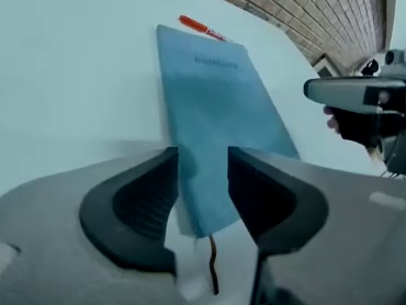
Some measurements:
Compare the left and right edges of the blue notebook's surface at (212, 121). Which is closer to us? the left edge
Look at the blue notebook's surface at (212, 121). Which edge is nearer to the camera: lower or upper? the lower edge
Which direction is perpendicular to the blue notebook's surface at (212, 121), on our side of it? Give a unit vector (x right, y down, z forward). (0.47, -0.24, -0.85)
